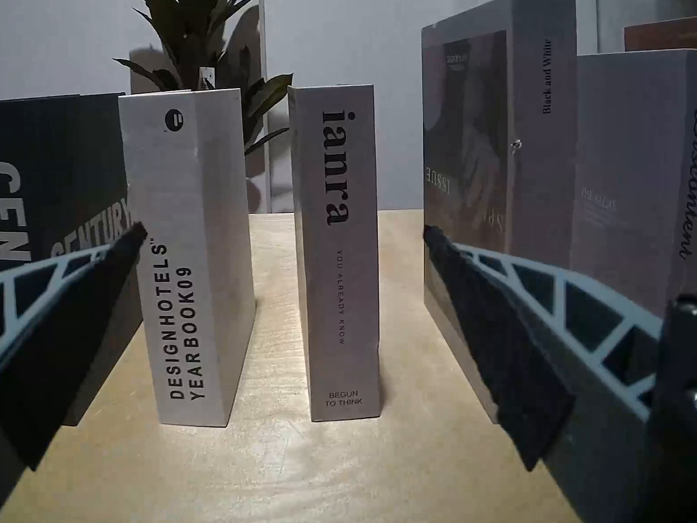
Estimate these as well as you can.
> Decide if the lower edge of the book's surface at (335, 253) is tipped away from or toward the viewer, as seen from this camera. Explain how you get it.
Normal (right, down, forward): x=0.16, y=0.38, z=-0.91
Result: Away.
